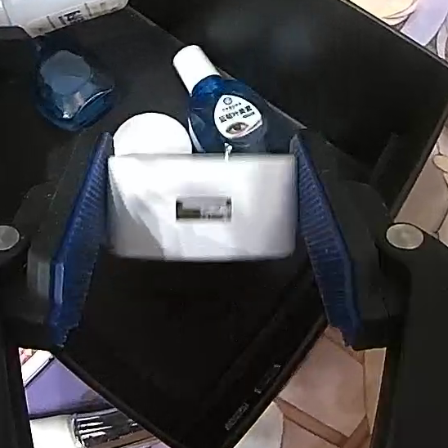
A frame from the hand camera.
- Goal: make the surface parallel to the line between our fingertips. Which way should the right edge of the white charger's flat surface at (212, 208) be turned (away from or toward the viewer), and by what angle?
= Turn it 1 degree toward the viewer.
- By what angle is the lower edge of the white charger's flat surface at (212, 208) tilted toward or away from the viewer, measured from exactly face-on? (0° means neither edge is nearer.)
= 11 degrees away.
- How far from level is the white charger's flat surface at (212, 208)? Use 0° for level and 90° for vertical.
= 27 degrees.
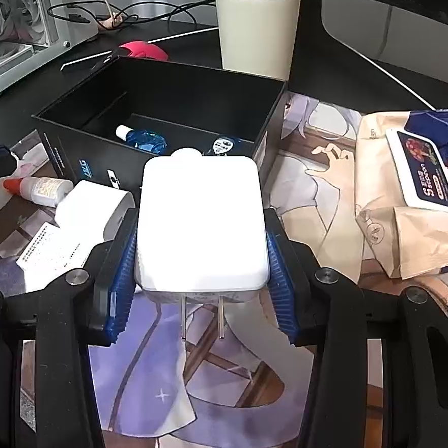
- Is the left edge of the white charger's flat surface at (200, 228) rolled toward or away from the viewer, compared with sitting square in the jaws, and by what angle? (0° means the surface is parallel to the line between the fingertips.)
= 2 degrees away.
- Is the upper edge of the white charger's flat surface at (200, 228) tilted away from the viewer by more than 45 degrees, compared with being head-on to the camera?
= No.
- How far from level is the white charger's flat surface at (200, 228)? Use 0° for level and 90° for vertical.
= 12 degrees.
